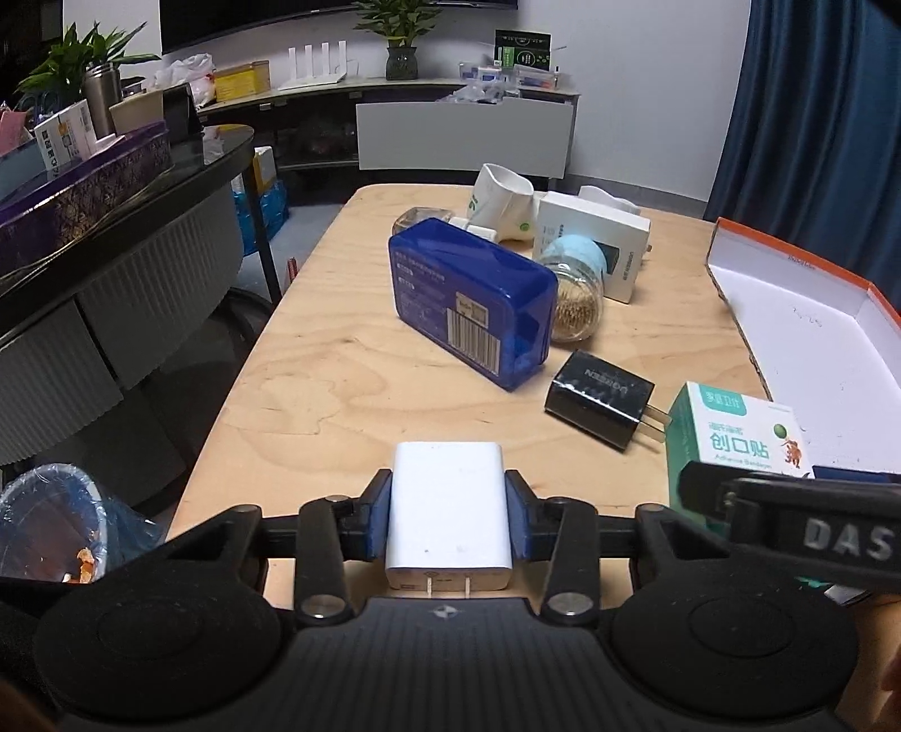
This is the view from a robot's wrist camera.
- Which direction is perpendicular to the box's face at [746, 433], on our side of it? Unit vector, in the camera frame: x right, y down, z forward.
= (0.02, -0.74, -0.67)
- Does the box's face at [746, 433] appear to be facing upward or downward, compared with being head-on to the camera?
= Up
